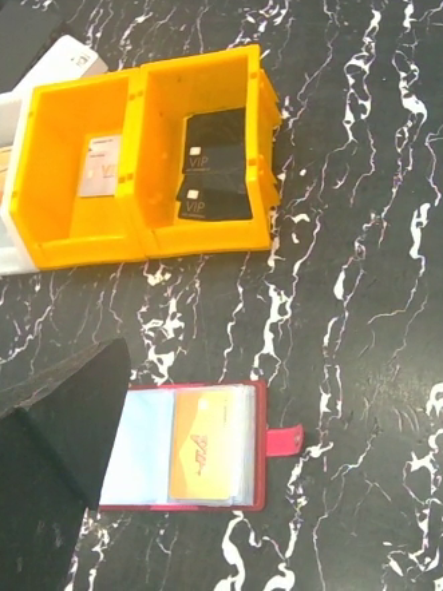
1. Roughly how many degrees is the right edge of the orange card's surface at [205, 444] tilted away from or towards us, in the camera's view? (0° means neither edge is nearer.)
28 degrees towards us
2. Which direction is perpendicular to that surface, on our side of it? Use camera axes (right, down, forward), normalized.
[-0.44, -0.29, -0.85]
